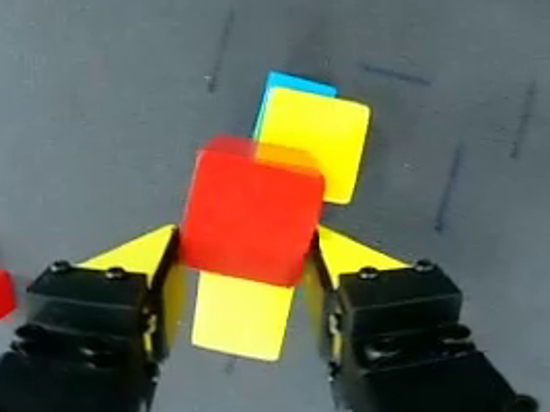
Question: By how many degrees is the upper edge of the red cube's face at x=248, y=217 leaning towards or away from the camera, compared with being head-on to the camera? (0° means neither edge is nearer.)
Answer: 17 degrees towards

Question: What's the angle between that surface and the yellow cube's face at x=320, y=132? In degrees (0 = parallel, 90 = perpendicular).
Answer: 8 degrees

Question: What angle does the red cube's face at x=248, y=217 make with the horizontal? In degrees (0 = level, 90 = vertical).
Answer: 9 degrees

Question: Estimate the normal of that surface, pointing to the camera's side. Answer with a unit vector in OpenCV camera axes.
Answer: x=0.02, y=0.27, z=-0.96

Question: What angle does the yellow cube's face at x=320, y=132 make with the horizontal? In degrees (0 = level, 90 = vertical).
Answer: 2 degrees

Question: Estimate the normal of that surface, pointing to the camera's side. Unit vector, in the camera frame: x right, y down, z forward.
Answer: x=-0.11, y=0.28, z=-0.95

